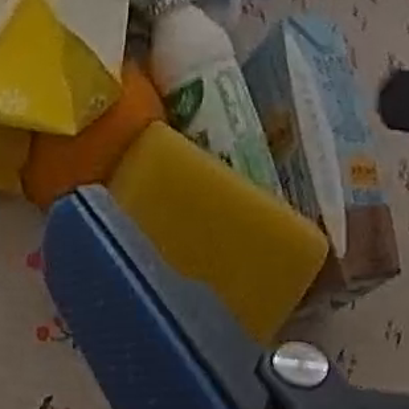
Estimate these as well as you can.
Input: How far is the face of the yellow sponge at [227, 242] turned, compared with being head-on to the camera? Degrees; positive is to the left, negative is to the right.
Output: -19
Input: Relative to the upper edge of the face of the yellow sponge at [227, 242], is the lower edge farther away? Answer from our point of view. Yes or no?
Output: Yes
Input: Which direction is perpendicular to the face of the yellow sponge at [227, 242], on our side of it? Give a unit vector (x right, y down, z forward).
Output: x=0.29, y=0.22, z=-0.93
